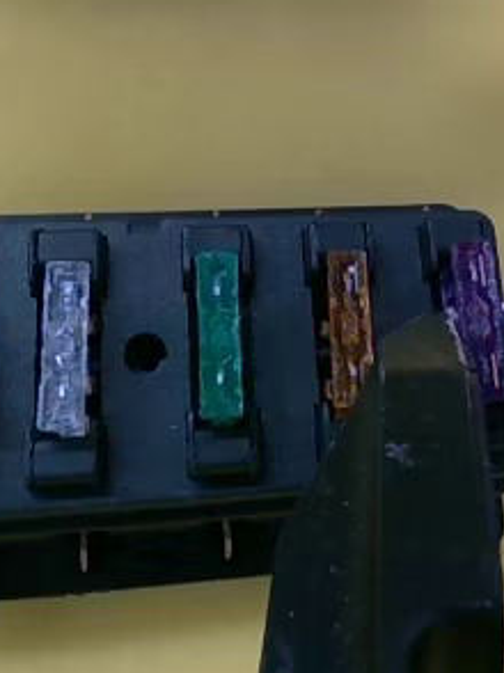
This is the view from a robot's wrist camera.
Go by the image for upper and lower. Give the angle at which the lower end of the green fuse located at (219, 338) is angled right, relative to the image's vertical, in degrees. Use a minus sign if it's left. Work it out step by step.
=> Ends: lower (221, 425); upper (216, 252)
Result: 2
